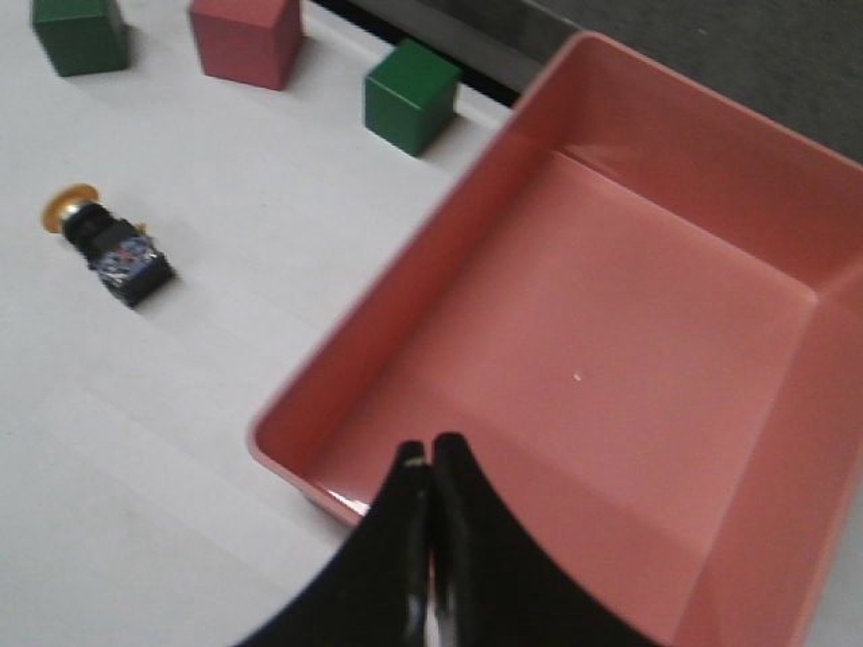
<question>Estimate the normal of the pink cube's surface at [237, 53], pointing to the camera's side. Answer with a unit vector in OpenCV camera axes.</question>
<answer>(-0.20, 0.89, -0.41)</answer>
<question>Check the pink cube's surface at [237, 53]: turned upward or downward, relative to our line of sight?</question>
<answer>down</answer>
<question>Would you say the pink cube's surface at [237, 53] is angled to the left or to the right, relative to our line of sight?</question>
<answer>left</answer>
